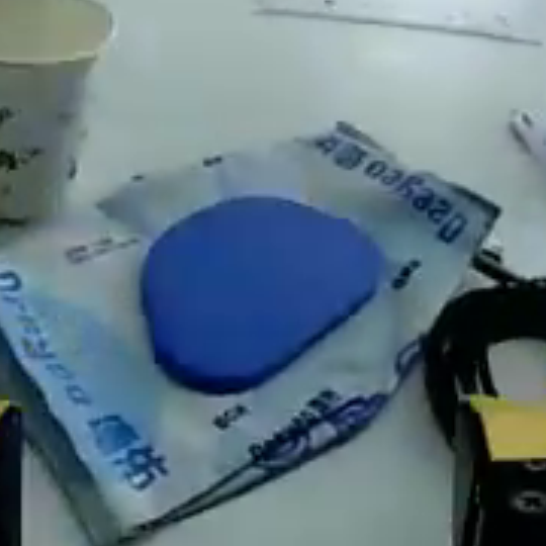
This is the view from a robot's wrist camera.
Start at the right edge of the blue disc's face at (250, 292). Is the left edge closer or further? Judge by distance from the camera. closer
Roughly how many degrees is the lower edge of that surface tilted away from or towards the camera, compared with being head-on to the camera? 41° towards
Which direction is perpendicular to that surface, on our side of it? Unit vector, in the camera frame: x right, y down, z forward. (0.25, -0.66, -0.71)
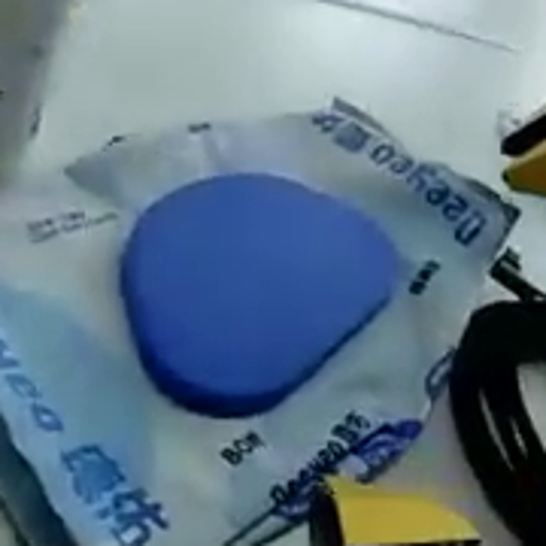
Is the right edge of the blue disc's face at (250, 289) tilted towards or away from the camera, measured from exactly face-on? away
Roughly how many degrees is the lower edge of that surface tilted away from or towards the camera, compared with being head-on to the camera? 42° towards
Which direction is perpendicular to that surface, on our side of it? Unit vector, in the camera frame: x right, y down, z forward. (0.38, -0.65, -0.66)
